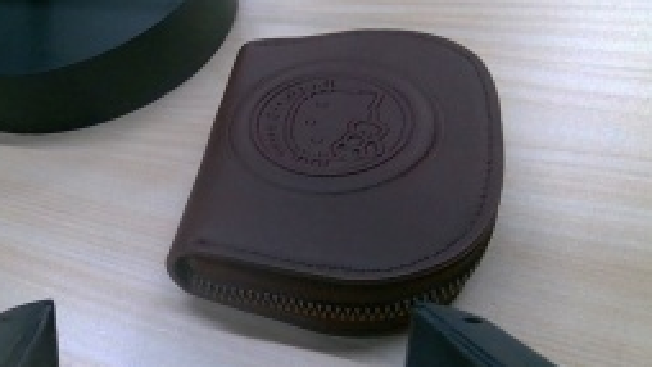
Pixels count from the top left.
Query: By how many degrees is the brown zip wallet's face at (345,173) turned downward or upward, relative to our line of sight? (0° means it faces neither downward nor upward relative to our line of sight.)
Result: Upward by 45°.
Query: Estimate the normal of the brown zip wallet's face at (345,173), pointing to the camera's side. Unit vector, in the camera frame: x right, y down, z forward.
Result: (0.00, -0.69, -0.72)
